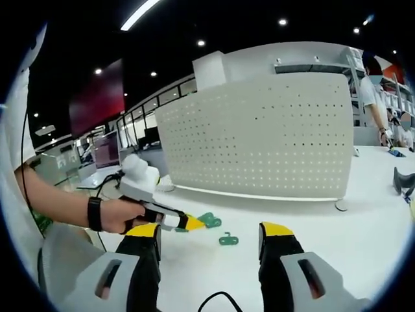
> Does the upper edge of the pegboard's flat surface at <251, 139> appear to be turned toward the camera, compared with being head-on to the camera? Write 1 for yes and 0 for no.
1
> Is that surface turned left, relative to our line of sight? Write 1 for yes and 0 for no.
1
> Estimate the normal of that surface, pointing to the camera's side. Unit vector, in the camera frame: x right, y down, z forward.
(-0.52, 0.30, -0.80)
